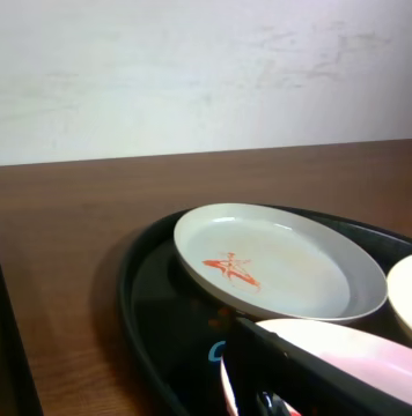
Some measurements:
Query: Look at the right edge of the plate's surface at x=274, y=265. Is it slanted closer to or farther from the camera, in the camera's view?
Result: farther from the camera
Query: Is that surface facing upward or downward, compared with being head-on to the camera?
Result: upward
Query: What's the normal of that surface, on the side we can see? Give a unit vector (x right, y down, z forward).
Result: x=0.22, y=-0.84, z=-0.49
